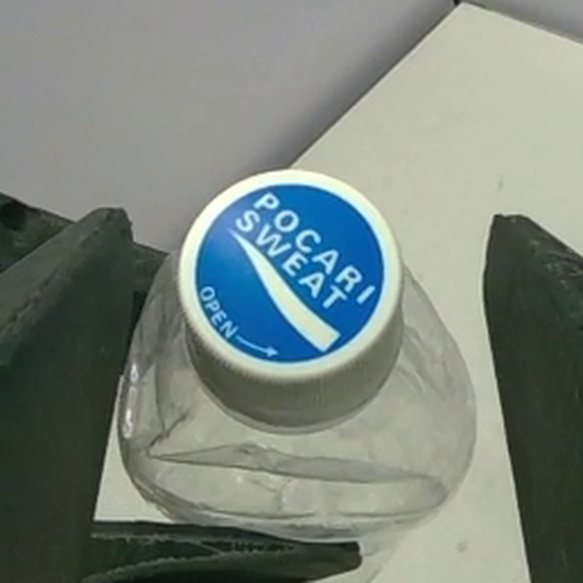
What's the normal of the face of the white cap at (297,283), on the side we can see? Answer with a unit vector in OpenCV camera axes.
(0.03, -0.26, -0.97)
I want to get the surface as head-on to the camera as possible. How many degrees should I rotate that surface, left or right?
Turn it 2 deg left
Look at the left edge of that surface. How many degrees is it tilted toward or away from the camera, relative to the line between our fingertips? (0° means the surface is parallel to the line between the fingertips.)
3 deg toward
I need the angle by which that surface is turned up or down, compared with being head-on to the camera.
16 deg up
